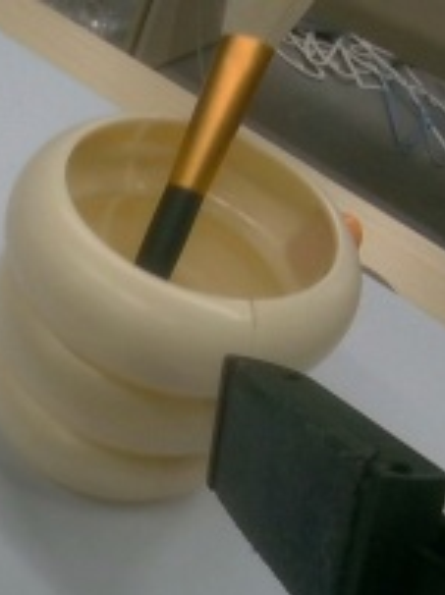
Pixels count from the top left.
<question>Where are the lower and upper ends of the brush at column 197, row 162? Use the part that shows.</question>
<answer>column 151, row 273 and column 250, row 36</answer>
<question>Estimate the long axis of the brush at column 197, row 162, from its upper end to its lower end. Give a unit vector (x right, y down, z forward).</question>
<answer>x=-0.38, y=0.92, z=0.04</answer>
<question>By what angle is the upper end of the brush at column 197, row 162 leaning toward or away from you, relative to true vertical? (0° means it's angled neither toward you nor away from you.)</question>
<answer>38° away from me.</answer>
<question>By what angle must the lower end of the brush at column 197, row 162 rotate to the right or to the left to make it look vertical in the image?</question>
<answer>Turn it 23° to the right.</answer>
